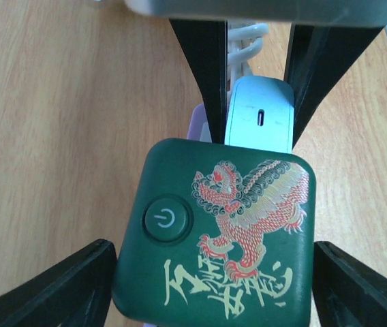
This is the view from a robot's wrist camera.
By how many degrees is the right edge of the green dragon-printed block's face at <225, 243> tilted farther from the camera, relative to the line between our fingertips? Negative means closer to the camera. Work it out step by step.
Normal (right, down, forward): x=-0.09, y=-0.31, z=-0.94
Line between the fingertips: x=1.00, y=0.01, z=-0.08
Result: -1
